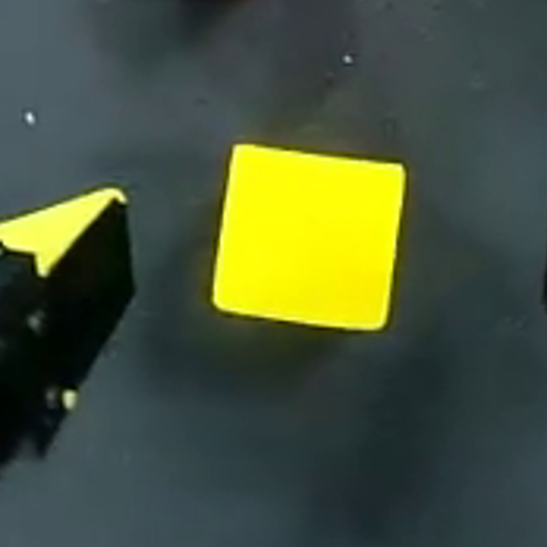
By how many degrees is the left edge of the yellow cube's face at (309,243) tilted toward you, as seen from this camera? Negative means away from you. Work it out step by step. Normal (right, down, forward): x=-0.14, y=0.13, z=-0.98
Result: -5
